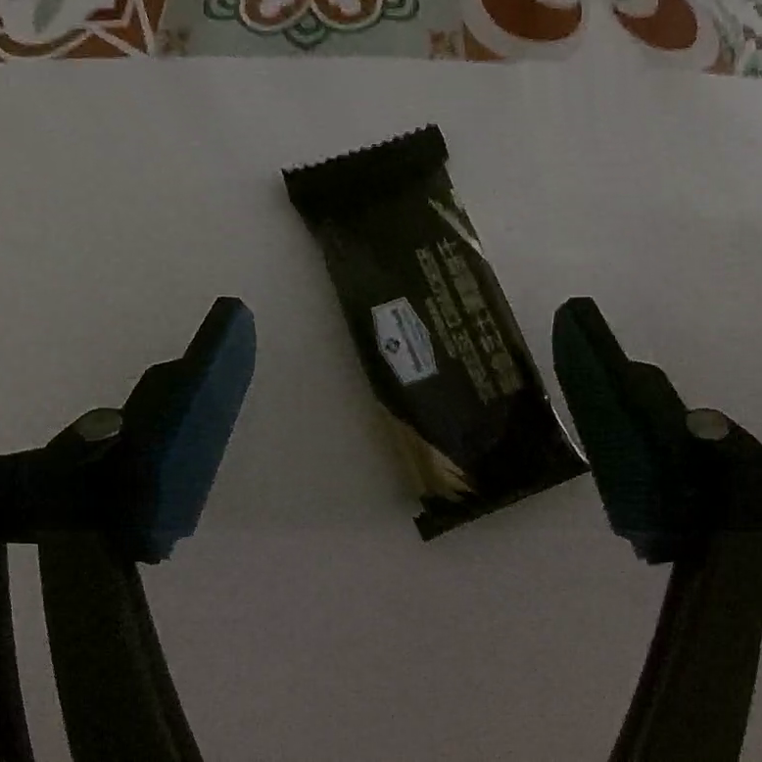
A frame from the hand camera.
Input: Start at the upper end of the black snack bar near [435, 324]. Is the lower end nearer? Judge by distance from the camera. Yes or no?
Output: yes
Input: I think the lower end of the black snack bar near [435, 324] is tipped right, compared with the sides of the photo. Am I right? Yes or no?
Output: yes
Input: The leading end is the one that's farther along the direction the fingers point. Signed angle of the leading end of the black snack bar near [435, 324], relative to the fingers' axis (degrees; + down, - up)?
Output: -46
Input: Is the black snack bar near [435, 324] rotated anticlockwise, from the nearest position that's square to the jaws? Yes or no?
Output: yes
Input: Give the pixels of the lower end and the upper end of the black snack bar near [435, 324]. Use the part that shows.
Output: [513, 505] and [360, 140]
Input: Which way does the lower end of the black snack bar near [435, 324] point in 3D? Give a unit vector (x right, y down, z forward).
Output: [0.35, 0.93, -0.13]
